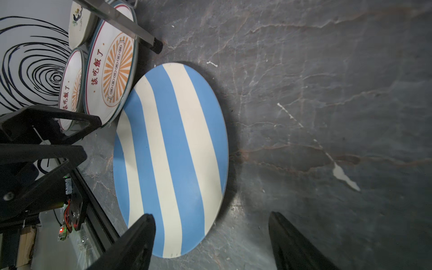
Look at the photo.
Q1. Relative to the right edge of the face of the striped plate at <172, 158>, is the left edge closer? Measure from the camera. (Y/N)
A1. N

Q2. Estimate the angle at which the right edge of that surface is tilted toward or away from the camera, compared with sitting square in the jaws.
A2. toward the camera by 35°

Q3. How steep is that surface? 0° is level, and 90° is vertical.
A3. 1°

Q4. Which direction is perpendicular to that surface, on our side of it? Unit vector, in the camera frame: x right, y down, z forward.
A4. (-0.54, -0.07, -0.84)

